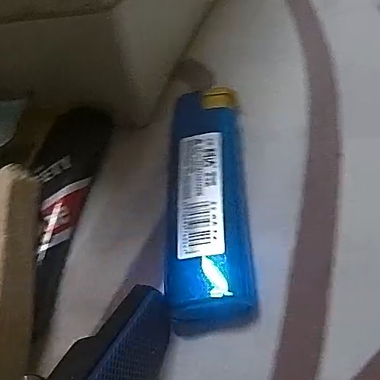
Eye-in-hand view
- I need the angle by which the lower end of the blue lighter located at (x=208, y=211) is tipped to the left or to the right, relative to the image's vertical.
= 1° to the right
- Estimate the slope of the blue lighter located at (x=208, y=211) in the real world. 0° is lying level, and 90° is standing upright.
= 2°
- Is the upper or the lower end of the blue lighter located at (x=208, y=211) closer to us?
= The lower end
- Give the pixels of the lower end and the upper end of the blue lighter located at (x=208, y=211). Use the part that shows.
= (x=213, y=334) and (x=211, y=87)
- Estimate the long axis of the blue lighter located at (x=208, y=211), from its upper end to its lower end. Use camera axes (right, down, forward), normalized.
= x=-0.03, y=0.80, z=-0.60
